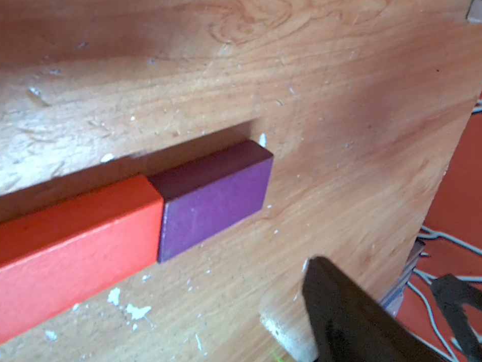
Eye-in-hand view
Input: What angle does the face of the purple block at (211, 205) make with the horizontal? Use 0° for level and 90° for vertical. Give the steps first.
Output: Normal (right, down, forward): (0.71, 0.51, -0.49)
Up: (0.71, 0.51, -0.48)
Result: 1°
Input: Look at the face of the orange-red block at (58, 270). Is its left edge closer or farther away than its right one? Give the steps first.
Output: Normal (right, down, forward): (0.71, 0.52, -0.49)
Result: closer
